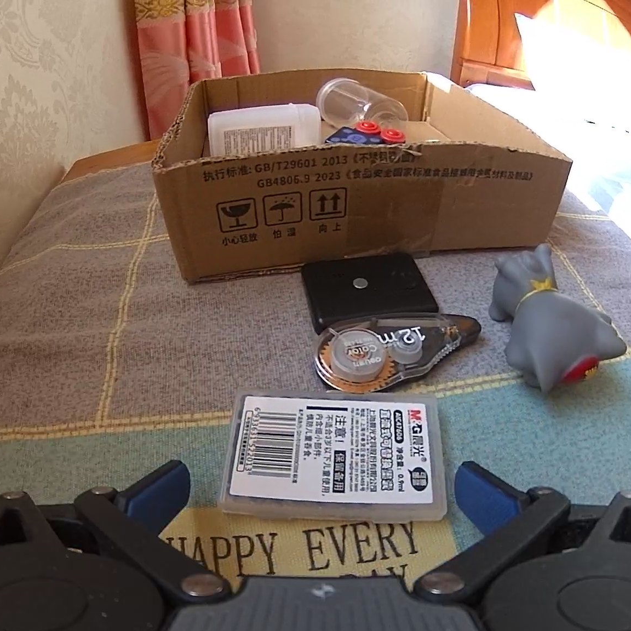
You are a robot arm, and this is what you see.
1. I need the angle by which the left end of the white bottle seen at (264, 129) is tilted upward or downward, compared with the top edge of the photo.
down by 7°
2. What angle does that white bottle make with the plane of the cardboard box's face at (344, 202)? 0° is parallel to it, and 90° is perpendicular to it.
1°
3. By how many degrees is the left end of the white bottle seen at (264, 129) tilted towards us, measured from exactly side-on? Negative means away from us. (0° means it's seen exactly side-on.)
4
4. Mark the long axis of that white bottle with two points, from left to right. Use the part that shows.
(208, 138) and (320, 123)
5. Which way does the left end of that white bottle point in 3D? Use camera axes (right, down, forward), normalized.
(-0.98, 0.16, -0.12)
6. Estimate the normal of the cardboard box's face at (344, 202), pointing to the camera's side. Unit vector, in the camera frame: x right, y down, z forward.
(0.19, 0.71, -0.68)
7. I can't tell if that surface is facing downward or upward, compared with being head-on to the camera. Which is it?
down
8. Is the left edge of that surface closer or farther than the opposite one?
closer
